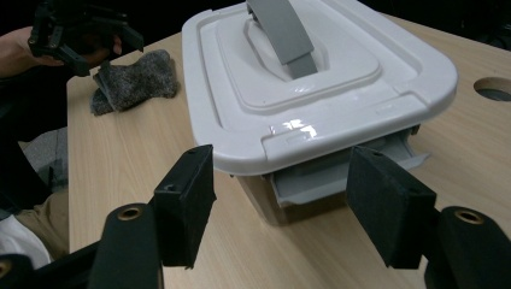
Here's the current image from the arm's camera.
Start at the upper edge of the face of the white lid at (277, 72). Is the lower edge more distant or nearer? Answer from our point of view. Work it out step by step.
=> Normal (right, down, forward): (-0.16, -0.67, -0.72)
Result: nearer
